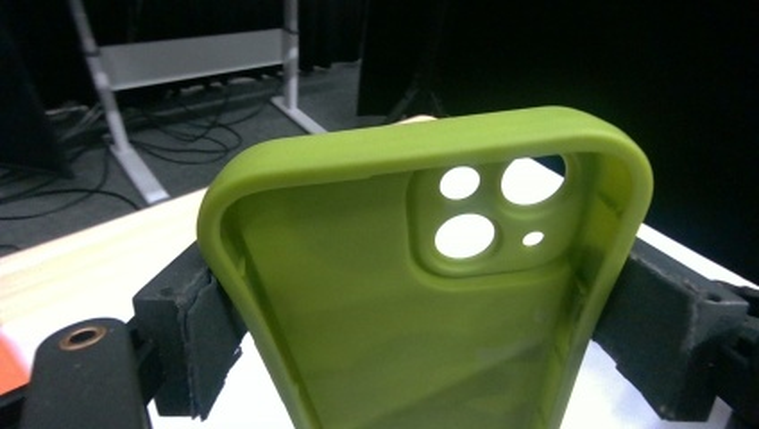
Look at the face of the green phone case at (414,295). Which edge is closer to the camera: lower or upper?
The upper edge
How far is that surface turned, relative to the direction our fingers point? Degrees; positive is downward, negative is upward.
12
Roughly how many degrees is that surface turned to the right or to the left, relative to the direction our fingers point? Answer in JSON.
{"direction": "right", "degrees": 3}
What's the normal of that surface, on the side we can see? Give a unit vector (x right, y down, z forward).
[0.05, 0.51, -0.86]
